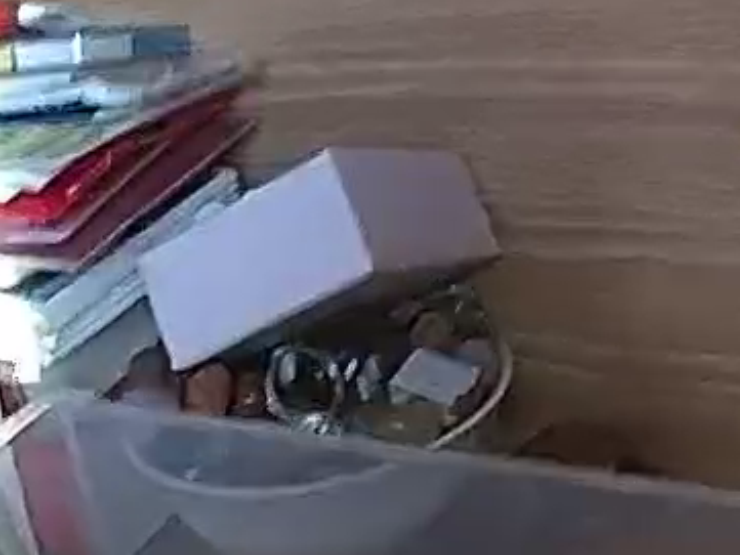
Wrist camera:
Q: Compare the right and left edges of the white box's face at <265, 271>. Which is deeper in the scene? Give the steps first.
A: Normal (right, down, forward): [-0.50, 0.15, -0.85]
Result: The left edge.
